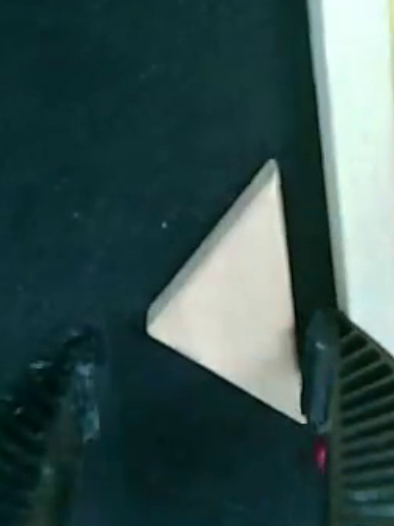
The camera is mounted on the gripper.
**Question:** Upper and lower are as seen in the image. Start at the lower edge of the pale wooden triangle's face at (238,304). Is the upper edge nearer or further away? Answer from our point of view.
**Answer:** nearer

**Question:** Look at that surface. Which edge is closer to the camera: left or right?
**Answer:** left

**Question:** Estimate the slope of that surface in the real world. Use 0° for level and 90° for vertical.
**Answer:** 1 deg

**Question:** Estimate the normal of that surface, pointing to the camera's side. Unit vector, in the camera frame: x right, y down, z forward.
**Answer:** (0.08, 0.47, -0.88)

